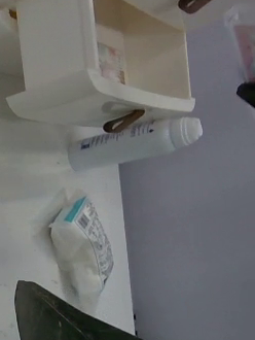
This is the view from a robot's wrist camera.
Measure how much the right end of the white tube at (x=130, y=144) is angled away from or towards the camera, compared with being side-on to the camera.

21° towards.

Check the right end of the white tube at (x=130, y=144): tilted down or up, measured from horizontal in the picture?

Up.

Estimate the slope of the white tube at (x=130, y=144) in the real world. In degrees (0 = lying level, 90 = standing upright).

89°.

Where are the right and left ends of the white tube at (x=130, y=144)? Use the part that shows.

(x=201, y=128) and (x=68, y=159)

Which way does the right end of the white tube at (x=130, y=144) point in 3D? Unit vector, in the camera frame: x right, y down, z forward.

[0.92, -0.15, -0.37]

